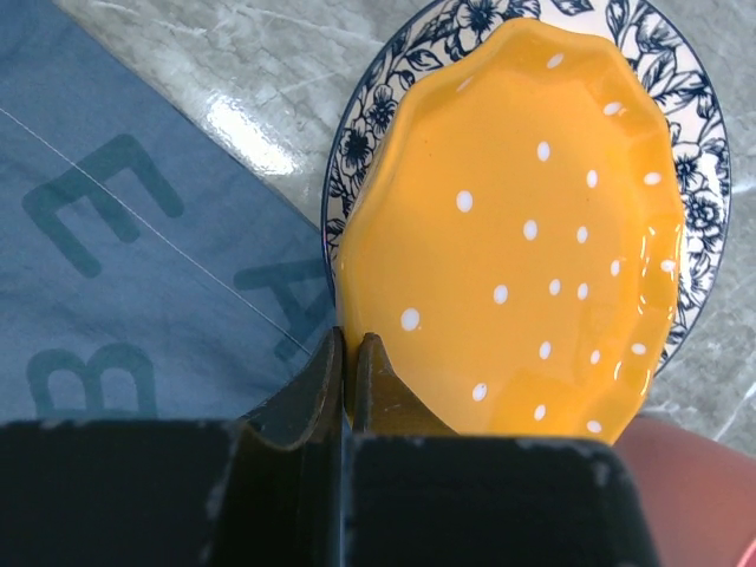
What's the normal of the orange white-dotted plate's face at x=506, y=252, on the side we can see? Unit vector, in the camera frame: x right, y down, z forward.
(0.49, 0.17, -0.85)
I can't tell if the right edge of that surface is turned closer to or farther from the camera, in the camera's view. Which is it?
Farther from the camera
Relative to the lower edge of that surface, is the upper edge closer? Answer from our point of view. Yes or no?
Yes
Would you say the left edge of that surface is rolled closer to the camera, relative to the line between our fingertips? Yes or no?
Yes
